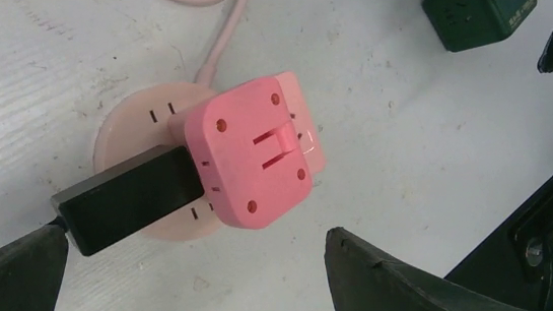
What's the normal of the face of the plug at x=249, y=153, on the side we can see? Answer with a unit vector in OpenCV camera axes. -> x=0.67, y=-0.04, z=-0.74
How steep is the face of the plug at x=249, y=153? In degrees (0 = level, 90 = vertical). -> 10°.
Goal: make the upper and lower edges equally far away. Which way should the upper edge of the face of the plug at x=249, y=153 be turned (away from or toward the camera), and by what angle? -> Turn it toward the camera by 3°.
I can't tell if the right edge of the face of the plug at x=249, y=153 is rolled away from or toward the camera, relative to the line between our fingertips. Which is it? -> Away.
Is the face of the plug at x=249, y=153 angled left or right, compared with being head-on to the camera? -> Right.
